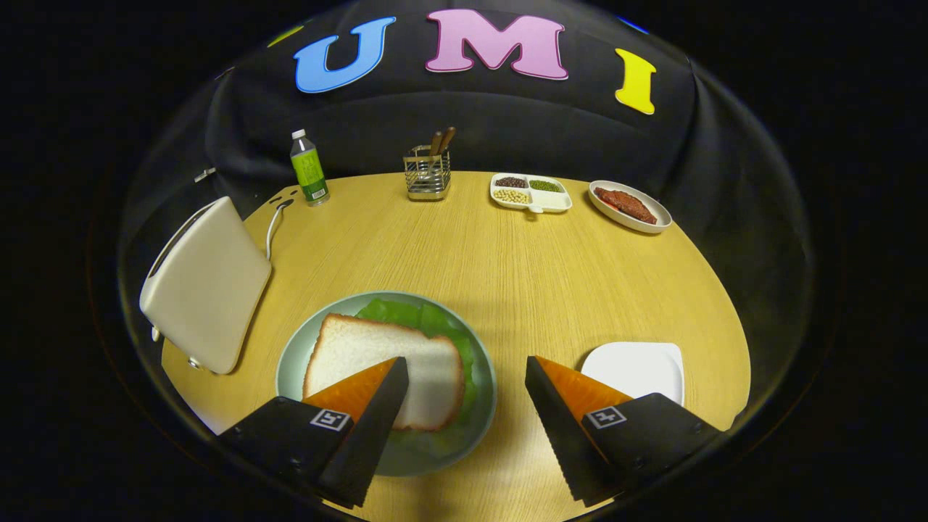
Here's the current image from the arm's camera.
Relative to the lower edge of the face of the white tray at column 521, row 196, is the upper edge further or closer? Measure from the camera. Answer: further
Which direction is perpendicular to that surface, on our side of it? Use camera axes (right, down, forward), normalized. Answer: (-0.03, -0.69, -0.73)
